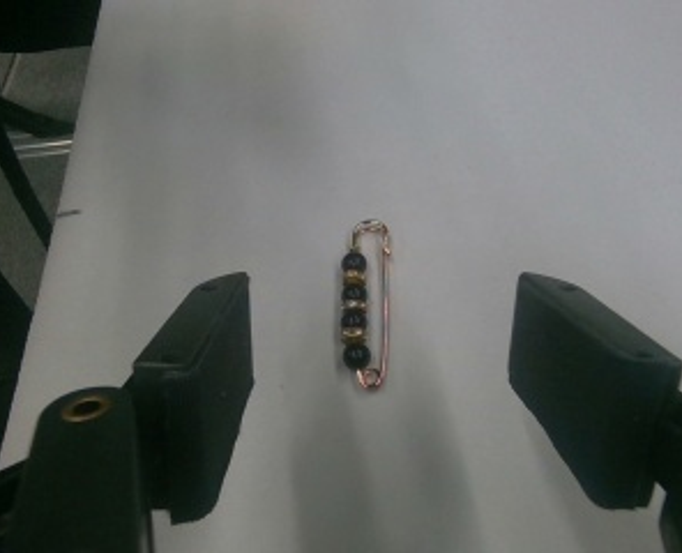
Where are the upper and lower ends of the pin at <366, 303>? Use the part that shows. <369, 220> and <364, 388>
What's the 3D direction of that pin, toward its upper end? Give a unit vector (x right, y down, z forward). (0.05, -0.84, 0.53)
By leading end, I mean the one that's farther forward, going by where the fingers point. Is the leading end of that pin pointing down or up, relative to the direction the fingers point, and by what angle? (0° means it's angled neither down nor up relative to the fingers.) 40 degrees up.
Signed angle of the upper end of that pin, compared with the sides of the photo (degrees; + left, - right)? -2
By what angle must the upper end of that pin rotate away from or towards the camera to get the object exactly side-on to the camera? Turn it 30 degrees towards the camera.
